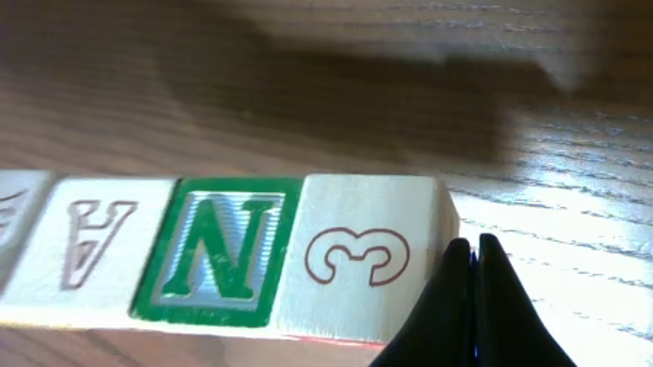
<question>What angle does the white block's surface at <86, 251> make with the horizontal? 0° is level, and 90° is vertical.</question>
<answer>40°</answer>
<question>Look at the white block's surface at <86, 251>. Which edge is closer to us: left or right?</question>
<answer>right</answer>
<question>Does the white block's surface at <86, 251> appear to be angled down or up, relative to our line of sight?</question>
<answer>up</answer>
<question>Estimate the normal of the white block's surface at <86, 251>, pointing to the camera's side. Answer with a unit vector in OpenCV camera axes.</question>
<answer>[-0.46, -0.32, -0.83]</answer>
